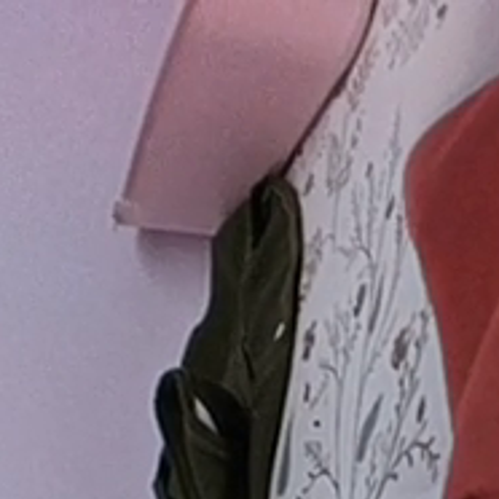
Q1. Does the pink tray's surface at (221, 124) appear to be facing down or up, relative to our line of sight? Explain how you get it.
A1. Normal (right, down, forward): (-0.04, 0.90, -0.44)
Result: down

